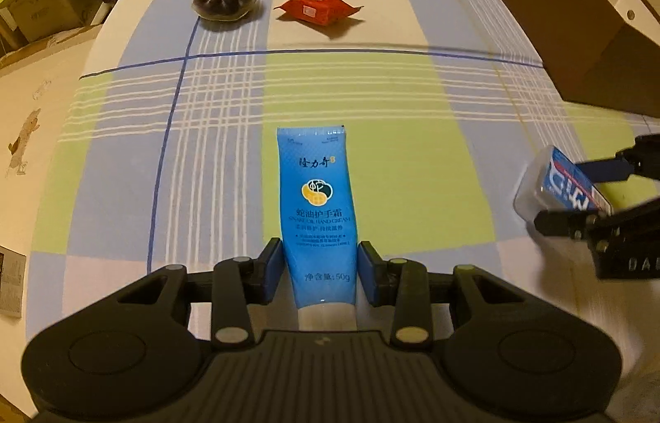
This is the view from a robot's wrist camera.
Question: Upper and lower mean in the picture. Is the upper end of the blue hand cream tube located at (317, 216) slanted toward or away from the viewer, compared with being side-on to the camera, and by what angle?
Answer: Away by 9°

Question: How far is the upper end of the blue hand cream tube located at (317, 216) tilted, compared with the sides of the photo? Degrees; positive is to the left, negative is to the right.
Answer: 6

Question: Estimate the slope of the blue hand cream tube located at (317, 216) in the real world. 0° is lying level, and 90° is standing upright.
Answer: 8°

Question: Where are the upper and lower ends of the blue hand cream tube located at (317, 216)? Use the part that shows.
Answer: (308, 124) and (326, 308)

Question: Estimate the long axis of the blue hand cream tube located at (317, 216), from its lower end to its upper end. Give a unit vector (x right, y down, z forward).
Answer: (-0.10, -0.98, 0.15)

